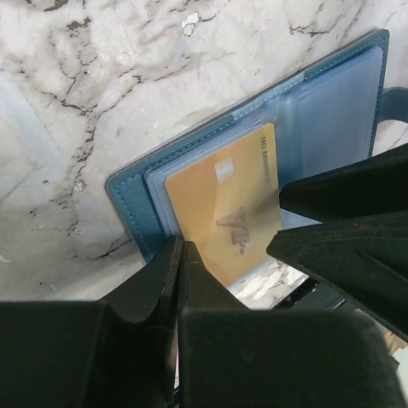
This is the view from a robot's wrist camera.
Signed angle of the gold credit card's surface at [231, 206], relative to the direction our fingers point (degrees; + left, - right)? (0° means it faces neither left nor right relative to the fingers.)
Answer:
-33
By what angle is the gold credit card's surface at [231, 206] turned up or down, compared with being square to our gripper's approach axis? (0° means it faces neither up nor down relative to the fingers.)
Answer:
18 deg up.
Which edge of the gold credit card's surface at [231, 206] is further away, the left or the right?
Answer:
The right edge.
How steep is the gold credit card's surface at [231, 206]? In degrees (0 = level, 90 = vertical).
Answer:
3 deg.
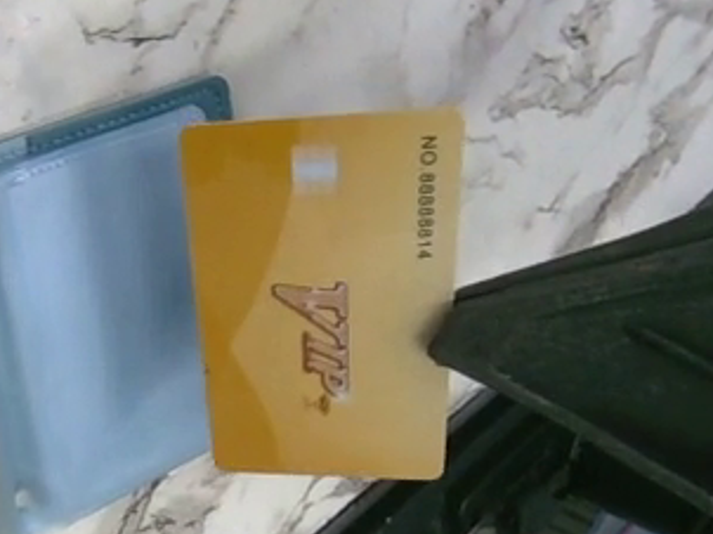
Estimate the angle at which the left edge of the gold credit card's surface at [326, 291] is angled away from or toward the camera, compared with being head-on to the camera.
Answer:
3 deg away from the camera.
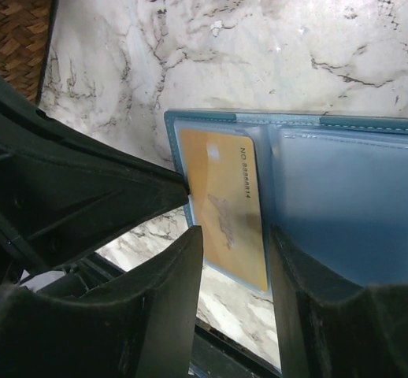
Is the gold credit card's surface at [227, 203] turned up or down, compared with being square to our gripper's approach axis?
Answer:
Up.
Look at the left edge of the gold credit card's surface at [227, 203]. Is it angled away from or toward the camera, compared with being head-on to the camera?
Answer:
Away from the camera.
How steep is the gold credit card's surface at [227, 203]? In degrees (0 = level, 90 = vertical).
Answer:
2 deg.
